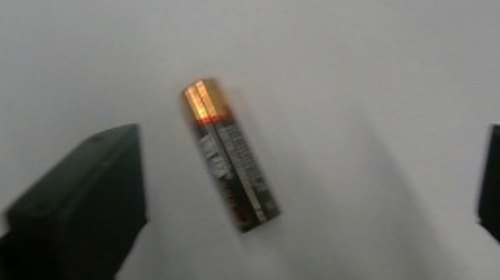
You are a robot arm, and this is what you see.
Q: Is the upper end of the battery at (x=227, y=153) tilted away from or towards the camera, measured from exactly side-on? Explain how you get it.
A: Ends: upper (x=193, y=83); lower (x=261, y=224)
Axis, lower to upper (right, down, forward): (-0.44, -0.87, 0.23)
Result: Away
